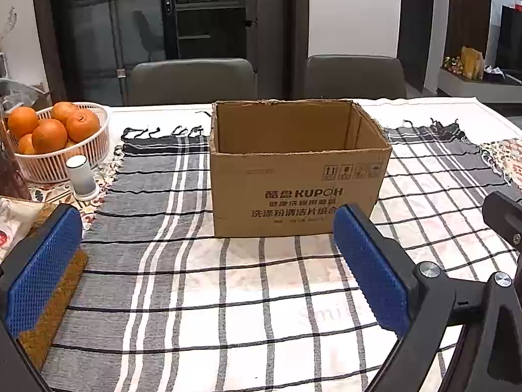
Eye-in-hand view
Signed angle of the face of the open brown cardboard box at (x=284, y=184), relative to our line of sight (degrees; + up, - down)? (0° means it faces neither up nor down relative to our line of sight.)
-41
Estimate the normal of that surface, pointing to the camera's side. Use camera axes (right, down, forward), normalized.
x=0.07, y=0.68, z=-0.73
